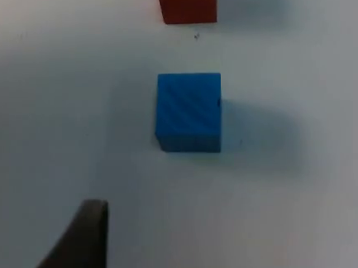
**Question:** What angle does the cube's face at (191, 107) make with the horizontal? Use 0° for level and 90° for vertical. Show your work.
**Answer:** Normal (right, down, forward): (-0.07, -0.36, -0.93)
Up: (-0.08, -0.35, -0.93)
Result: 1 degree

